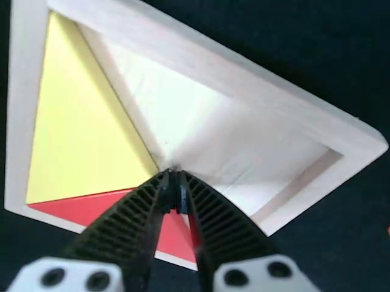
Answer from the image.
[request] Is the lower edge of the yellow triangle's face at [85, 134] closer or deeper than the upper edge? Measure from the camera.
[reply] Deeper.
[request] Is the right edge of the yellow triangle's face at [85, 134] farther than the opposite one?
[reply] No.
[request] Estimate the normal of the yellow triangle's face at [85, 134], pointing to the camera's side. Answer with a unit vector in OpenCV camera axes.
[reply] [-0.07, 0.65, -0.76]
